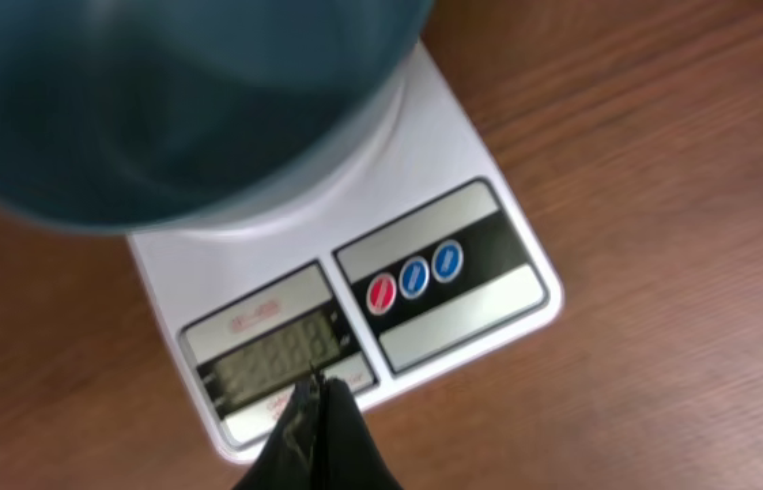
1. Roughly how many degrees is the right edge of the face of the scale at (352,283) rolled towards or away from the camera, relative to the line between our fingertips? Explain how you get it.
Normal (right, down, forward): [-0.03, -0.07, -1.00]
Line between the fingertips: [0.99, 0.01, 0.11]
Result: towards by 8°
